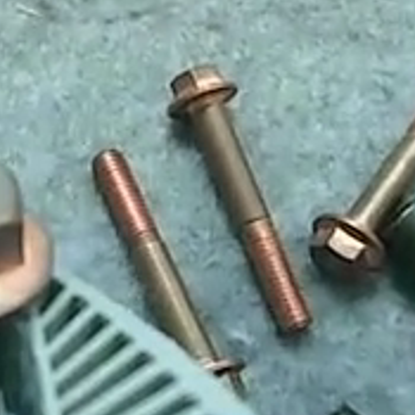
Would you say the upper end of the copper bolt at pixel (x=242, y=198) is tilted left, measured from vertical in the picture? yep
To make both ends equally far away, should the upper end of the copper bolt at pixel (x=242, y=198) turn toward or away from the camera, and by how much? turn it toward the camera by 11°
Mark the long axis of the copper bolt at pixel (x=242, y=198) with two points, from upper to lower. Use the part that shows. (x=188, y=70) and (x=299, y=332)
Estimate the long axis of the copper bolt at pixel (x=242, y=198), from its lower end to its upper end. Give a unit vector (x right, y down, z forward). (-0.36, -0.92, 0.18)
